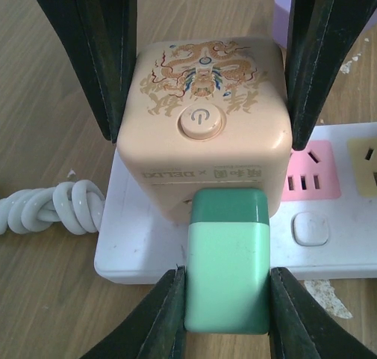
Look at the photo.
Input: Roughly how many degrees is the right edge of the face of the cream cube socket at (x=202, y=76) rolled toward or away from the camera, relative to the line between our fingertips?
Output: 3° toward
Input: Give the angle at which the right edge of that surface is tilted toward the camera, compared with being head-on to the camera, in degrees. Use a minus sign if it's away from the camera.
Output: 11
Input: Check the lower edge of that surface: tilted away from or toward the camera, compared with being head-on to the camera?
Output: toward
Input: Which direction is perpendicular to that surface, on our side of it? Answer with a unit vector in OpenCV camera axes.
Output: x=-0.18, y=-0.46, z=-0.87
